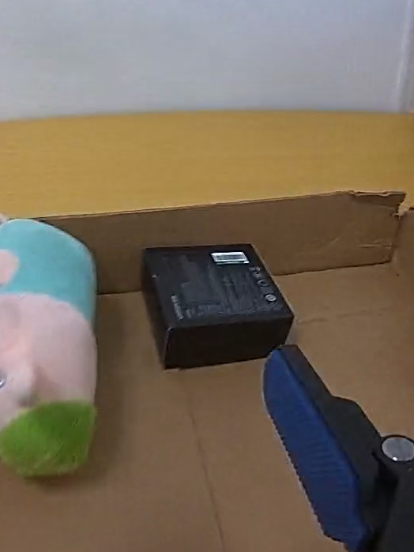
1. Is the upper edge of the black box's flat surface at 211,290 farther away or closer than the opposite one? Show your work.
Normal (right, down, forward): (0.16, -0.78, -0.61)
Result: farther away
